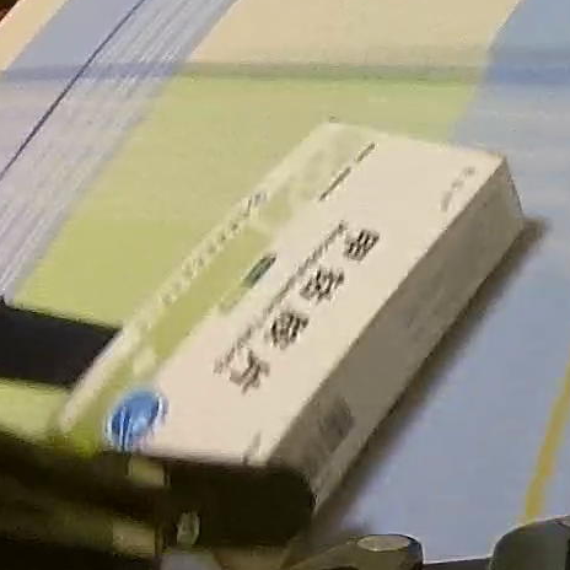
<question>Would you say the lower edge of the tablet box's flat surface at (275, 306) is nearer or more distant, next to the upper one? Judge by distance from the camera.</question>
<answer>nearer</answer>
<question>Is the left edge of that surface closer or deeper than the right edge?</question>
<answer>deeper</answer>
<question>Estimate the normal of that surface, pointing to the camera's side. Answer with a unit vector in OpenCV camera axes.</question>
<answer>x=-0.38, y=-0.67, z=-0.64</answer>
